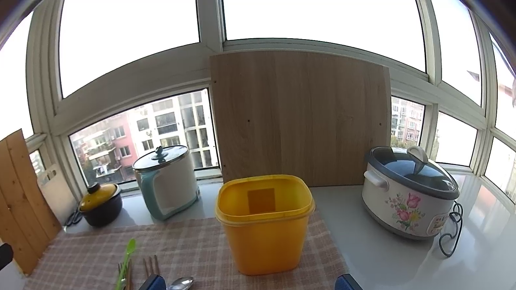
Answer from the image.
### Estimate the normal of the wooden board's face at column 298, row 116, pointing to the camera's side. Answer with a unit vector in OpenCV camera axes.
x=0.05, y=0.14, z=-0.99

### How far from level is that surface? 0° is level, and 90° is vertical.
82°

